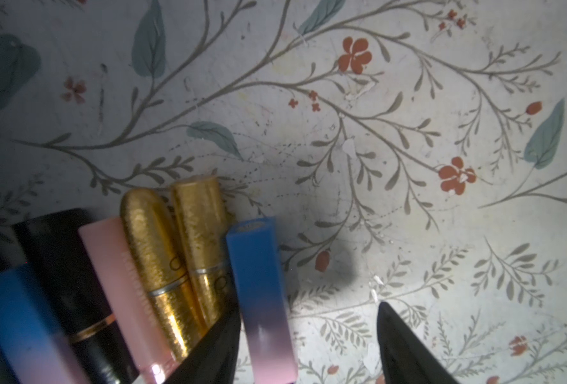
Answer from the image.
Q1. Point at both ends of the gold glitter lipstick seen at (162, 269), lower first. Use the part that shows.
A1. (192, 353) and (134, 189)

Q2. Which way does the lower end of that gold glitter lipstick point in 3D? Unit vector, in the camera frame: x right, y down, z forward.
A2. x=0.27, y=0.96, z=0.09

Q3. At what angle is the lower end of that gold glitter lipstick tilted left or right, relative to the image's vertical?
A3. Right by 19°

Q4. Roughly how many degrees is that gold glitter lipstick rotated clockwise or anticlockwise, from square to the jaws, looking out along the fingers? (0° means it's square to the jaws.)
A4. Anticlockwise by 16°

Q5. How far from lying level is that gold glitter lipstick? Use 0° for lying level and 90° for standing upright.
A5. 2°

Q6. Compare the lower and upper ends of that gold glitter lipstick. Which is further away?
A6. Lower

